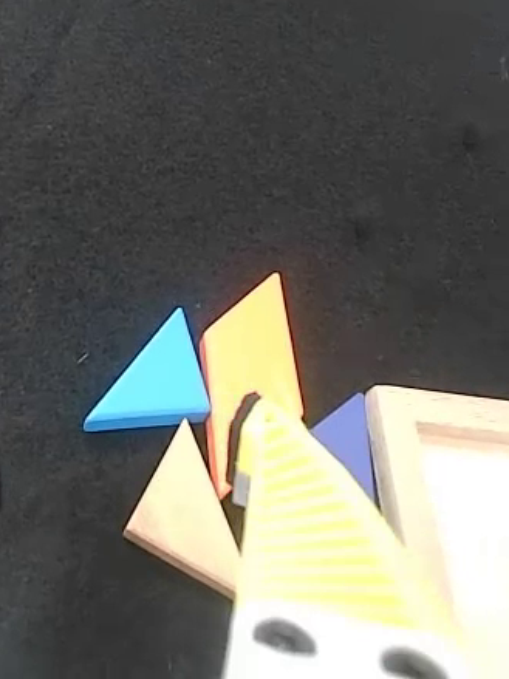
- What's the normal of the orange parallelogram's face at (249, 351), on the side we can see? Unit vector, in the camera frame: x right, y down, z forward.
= [0.32, -0.47, -0.82]
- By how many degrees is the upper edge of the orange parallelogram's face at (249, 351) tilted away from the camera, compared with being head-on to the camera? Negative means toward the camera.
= 29
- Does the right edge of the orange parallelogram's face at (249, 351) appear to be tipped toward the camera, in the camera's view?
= no
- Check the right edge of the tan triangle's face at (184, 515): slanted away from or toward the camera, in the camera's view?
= away from the camera
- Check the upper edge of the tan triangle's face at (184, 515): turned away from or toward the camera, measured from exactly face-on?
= away from the camera
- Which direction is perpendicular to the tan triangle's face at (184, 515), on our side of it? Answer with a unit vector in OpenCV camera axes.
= [0.32, -0.43, -0.84]
